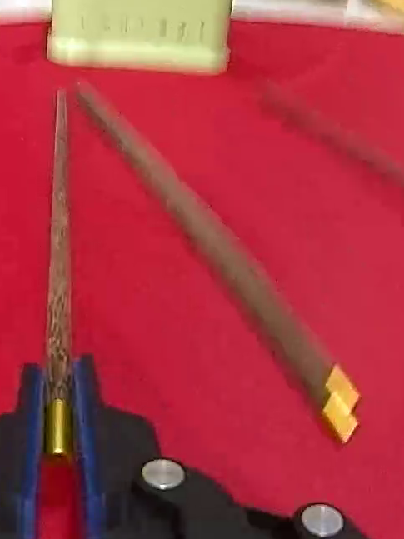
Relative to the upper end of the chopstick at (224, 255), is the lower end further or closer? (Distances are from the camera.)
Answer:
Closer
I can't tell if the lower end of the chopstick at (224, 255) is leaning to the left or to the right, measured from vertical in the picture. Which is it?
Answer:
Right
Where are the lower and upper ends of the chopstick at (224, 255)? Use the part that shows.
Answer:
(357, 433) and (77, 86)
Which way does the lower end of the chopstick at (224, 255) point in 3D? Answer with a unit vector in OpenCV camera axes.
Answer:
[0.52, 0.67, -0.53]
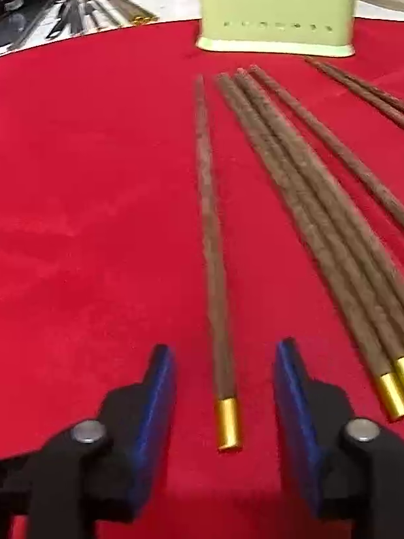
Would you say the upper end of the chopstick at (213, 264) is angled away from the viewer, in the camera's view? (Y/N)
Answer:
Y
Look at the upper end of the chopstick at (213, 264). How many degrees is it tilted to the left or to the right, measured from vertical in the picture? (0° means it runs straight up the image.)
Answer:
Left by 5°
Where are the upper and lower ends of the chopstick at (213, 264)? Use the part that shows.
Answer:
(197, 76) and (231, 451)
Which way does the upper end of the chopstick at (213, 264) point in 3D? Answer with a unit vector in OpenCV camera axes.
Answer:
[-0.05, -0.78, 0.62]
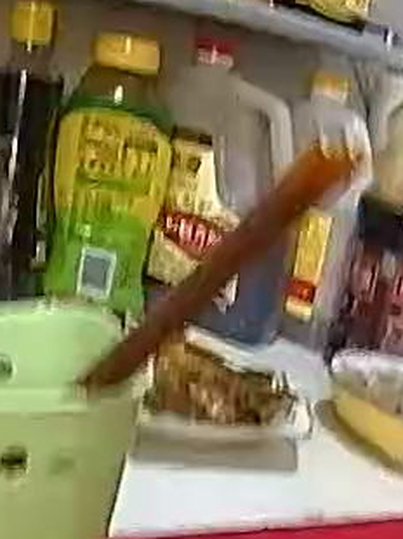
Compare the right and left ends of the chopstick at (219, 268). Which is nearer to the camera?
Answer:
Right
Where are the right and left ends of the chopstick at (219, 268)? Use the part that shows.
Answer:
(347, 140) and (87, 395)
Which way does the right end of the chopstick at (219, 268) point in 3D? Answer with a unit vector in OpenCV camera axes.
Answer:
[0.62, -0.61, -0.49]
